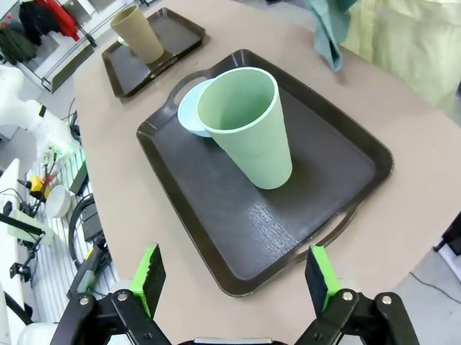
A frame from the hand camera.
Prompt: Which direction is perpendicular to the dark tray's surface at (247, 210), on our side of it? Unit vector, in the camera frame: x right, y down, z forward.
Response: x=-0.34, y=-0.44, z=-0.83

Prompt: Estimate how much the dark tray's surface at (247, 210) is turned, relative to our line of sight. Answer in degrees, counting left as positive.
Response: 17

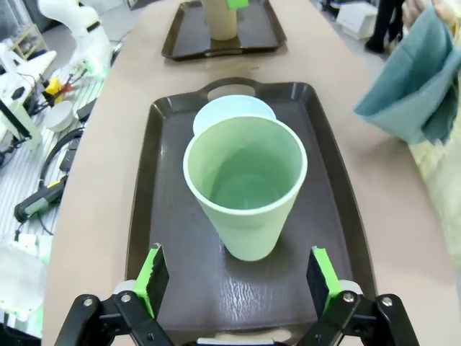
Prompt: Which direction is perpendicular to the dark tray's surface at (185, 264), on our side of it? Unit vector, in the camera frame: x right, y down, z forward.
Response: x=-0.09, y=-0.53, z=-0.84

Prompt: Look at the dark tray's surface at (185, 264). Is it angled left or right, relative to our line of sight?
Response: left

